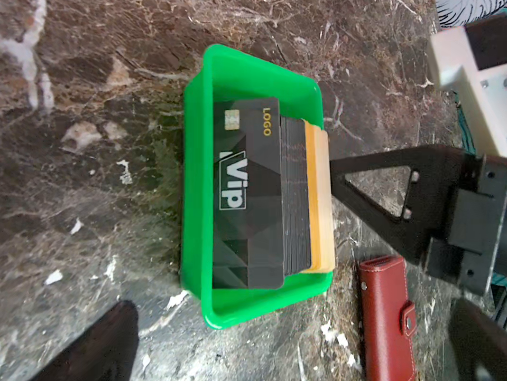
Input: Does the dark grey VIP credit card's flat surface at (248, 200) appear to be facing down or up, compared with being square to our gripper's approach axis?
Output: up
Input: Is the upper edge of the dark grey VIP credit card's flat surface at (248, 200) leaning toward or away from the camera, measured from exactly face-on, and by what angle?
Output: toward by 5 degrees
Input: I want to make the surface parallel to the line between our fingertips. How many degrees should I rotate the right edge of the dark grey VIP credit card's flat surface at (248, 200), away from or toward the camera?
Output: turn it away from the camera by 5 degrees
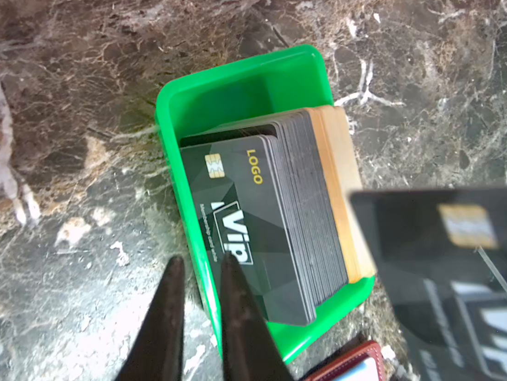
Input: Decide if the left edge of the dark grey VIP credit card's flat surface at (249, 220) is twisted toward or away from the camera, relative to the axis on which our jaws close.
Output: away
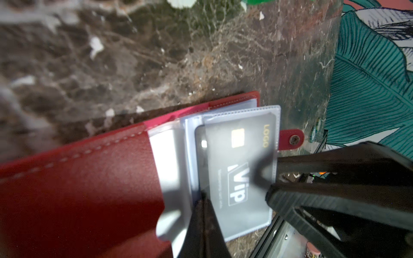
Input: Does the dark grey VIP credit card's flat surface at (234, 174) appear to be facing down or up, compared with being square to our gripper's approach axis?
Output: up
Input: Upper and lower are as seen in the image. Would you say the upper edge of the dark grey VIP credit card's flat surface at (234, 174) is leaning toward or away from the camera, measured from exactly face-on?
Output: toward
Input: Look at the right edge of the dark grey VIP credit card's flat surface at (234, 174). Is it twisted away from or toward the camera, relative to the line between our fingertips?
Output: away
